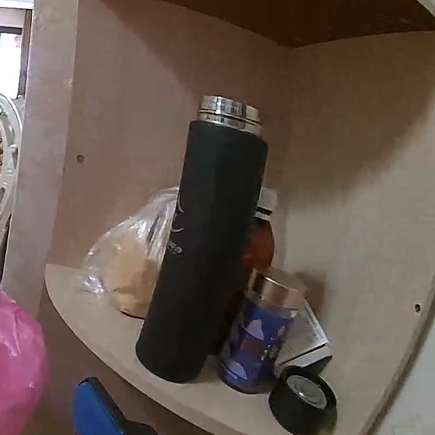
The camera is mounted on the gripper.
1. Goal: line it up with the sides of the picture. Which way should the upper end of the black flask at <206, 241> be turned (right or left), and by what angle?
Turn it left by 14 degrees.
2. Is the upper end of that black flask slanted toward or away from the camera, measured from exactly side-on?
Toward.
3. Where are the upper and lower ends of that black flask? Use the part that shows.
<229, 99> and <161, 377>
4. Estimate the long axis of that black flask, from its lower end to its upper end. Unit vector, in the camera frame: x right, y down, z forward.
(0.26, -0.96, -0.11)
